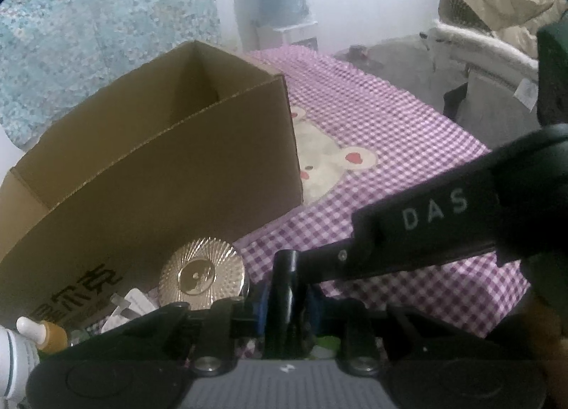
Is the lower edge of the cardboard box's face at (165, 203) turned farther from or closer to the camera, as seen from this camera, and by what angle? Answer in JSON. {"direction": "farther", "degrees": 39}
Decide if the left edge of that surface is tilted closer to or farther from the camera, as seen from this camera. Closer.
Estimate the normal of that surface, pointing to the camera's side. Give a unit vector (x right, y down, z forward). x=0.49, y=0.63, z=-0.60
